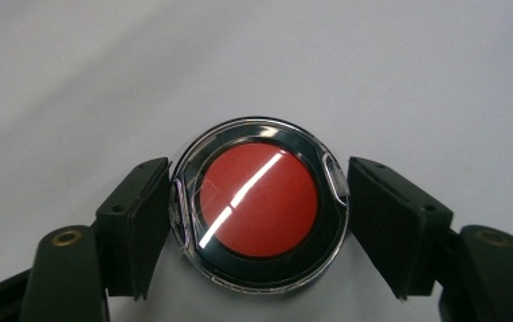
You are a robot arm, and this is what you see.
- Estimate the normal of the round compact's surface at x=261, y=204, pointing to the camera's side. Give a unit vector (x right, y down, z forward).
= [0.12, -0.32, -0.94]
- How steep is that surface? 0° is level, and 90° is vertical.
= 3 deg
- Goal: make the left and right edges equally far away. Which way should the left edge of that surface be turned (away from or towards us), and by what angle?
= Turn it 8 deg away from us
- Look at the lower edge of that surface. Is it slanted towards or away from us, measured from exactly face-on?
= Towards
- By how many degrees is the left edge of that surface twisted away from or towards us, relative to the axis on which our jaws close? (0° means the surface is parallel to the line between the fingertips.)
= 2 deg towards
